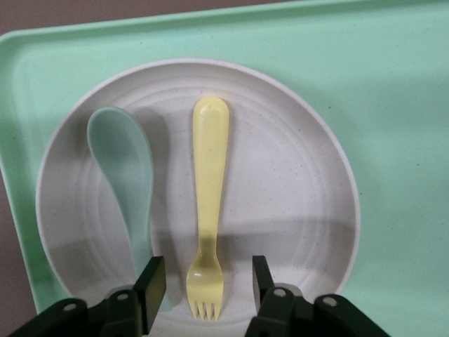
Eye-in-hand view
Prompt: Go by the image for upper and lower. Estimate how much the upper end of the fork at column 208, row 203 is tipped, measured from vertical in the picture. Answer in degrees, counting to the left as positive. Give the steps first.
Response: Ends: upper column 211, row 96; lower column 204, row 319
Result: -2

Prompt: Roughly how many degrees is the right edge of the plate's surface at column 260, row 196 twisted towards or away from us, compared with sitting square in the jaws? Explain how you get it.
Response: Normal (right, down, forward): x=-0.07, y=0.21, z=-0.98
Line between the fingertips: x=1.00, y=-0.01, z=0.00
Result: towards us by 4°

